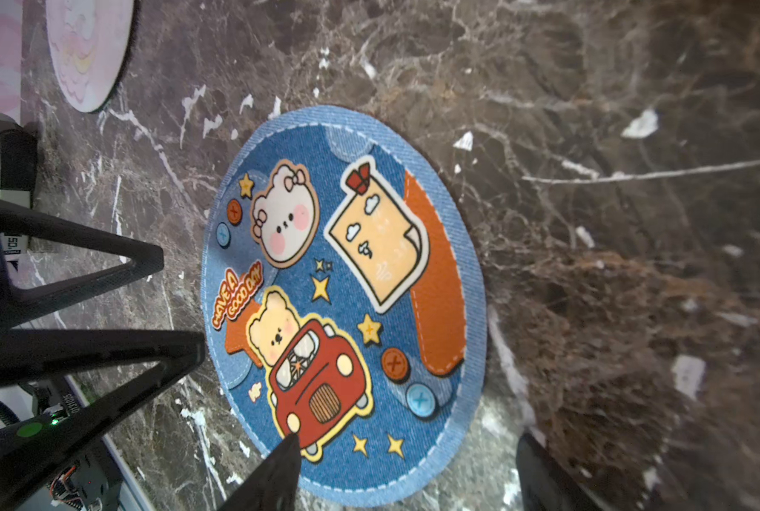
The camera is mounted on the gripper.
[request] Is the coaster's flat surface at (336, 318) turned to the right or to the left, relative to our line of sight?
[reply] left
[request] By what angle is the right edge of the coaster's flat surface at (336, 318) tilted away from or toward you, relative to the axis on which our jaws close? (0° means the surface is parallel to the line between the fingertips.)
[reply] 26 deg toward
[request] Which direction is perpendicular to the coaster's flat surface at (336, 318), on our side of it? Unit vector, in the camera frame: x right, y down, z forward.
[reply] x=-0.52, y=0.06, z=-0.85
